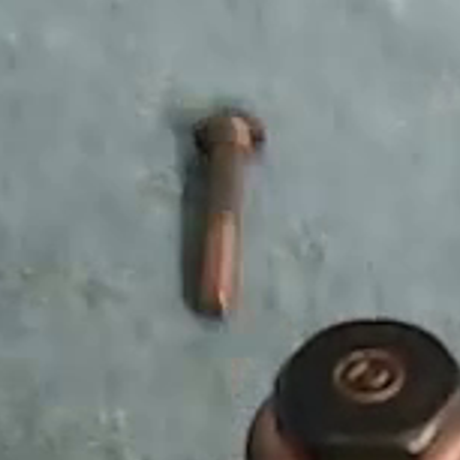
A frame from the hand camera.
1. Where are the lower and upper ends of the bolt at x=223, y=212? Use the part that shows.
x=217, y=314 and x=229, y=108
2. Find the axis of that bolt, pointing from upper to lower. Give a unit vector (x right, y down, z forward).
[-0.04, 0.70, -0.72]
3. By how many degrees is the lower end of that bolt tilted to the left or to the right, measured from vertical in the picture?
to the left by 3°
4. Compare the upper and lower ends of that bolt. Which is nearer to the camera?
the lower end
